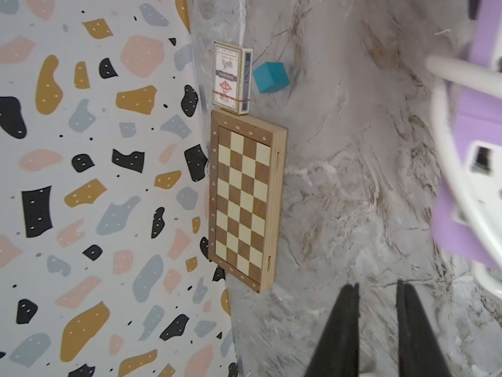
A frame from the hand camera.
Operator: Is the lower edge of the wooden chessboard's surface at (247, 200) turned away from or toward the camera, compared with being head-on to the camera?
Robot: Away from the camera
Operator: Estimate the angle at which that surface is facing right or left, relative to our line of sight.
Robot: Left by 51 degrees
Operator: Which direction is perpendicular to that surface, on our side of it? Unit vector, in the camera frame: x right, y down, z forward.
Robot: [-0.73, 0.29, -0.62]
